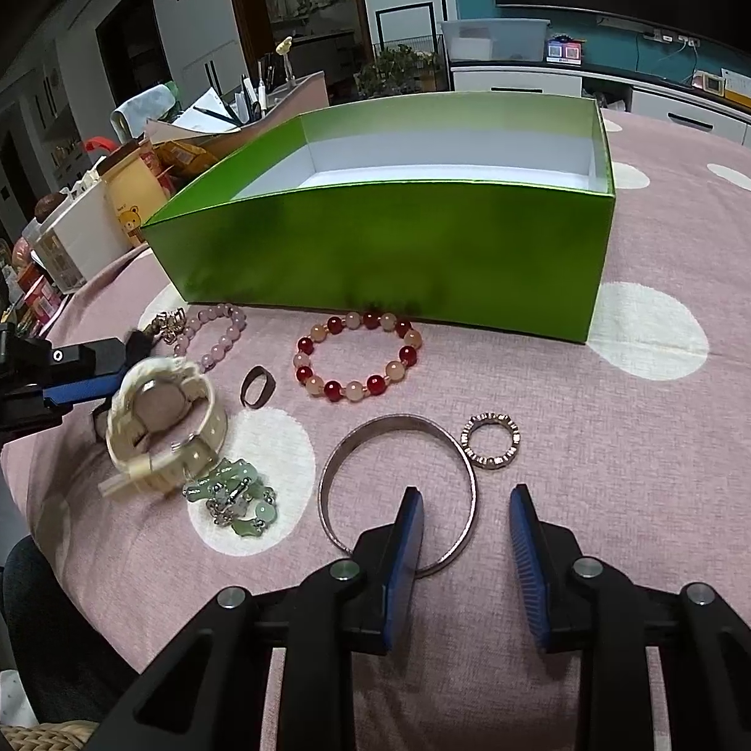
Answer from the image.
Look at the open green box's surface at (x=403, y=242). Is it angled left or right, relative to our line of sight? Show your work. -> Normal (right, down, forward): x=-0.37, y=0.79, z=-0.49
Result: left
